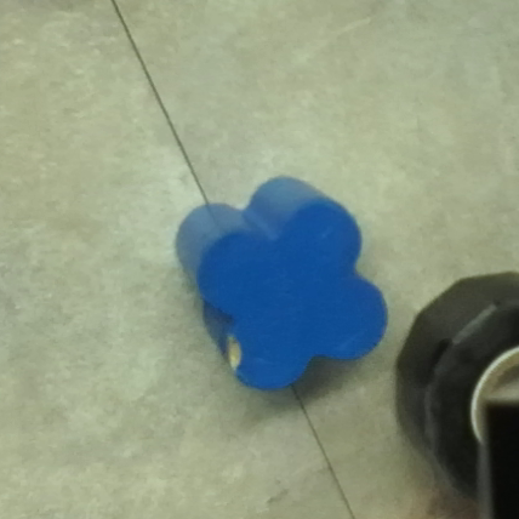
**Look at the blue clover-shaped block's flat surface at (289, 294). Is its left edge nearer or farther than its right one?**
nearer

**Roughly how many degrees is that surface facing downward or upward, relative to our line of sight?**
down by 12°

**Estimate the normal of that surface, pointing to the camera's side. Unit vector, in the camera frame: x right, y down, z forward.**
(0.14, 0.18, -0.97)

